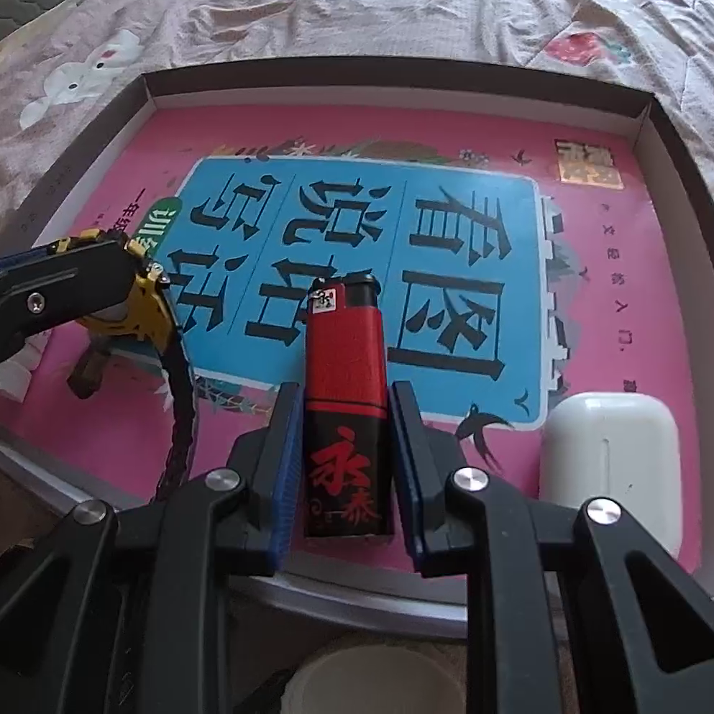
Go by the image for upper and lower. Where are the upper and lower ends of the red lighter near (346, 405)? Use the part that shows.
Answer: (344, 271) and (347, 539)
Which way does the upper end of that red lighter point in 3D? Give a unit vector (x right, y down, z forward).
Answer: [-0.02, -0.89, 0.46]
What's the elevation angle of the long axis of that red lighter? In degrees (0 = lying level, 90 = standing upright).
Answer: 3°
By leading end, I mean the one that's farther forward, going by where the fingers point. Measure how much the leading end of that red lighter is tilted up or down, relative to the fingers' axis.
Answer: Up by 38°
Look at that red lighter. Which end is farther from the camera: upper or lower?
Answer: Upper
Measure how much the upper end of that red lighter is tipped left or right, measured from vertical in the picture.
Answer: Left by 1°
